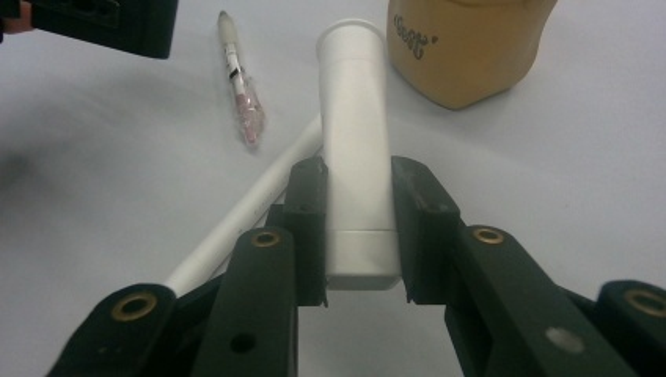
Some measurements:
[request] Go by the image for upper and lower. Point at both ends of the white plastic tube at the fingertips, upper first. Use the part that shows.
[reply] (349, 20) and (361, 289)
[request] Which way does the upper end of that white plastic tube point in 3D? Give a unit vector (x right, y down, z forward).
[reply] [-0.01, -0.91, 0.41]
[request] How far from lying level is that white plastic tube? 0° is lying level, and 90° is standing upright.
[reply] 11 degrees.
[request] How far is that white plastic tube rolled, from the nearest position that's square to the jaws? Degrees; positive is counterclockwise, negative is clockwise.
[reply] 1
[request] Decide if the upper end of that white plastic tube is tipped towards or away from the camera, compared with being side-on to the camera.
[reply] Away.
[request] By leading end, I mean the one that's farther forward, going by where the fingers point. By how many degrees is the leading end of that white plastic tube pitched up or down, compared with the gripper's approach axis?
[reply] 48 degrees up.
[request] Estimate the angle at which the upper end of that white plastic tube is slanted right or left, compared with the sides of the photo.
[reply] 3 degrees left.
